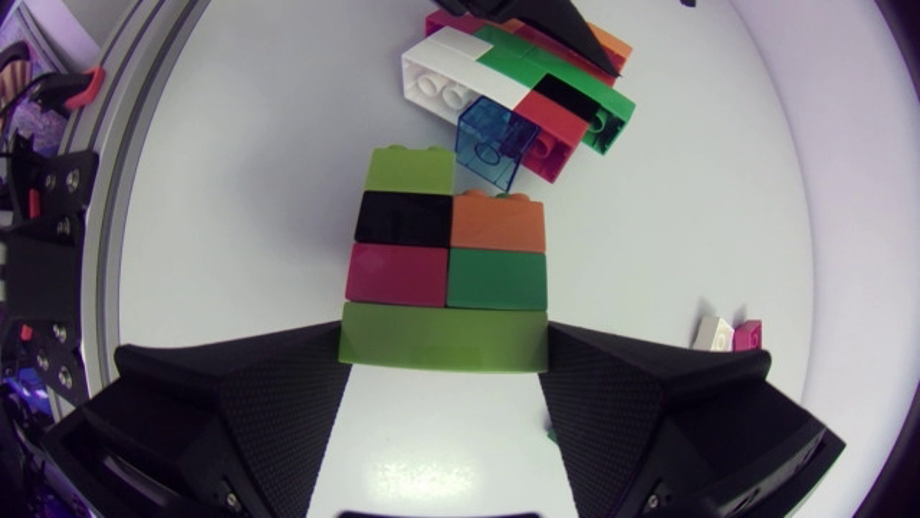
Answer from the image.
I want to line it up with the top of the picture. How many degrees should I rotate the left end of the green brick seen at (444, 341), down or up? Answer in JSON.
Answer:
{"turn": "down", "degrees": 4}
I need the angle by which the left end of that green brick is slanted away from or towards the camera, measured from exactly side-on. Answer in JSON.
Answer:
{"direction": "towards", "degrees": 1}
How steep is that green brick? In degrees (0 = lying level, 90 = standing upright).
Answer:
9°
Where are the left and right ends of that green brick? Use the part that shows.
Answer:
(340, 330) and (547, 344)
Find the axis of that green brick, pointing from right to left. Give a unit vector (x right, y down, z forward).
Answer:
x=-1.00, y=-0.07, z=-0.05
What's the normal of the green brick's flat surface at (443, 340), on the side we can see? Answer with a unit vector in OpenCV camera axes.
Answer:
x=0.07, y=-0.29, z=-0.95
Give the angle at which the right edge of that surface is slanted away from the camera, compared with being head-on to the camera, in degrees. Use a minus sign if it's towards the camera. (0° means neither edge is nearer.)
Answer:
1
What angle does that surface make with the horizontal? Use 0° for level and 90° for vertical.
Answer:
15°
